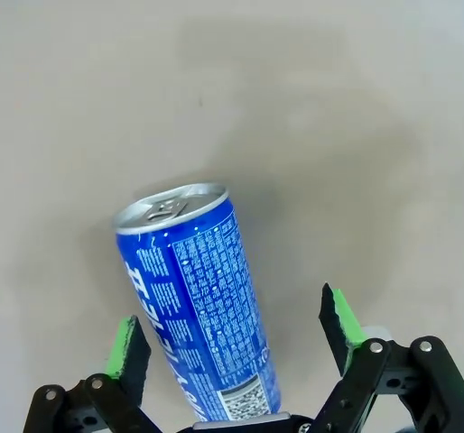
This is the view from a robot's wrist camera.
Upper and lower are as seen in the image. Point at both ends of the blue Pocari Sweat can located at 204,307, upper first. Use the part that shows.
167,190 and 244,424
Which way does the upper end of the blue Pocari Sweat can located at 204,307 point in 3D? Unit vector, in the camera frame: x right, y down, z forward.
x=-0.23, y=-0.93, z=-0.29
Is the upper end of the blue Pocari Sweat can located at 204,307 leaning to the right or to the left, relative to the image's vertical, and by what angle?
to the left by 18°
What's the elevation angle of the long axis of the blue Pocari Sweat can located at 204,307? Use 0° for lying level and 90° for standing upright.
2°
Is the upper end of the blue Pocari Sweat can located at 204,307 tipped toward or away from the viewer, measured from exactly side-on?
toward the viewer
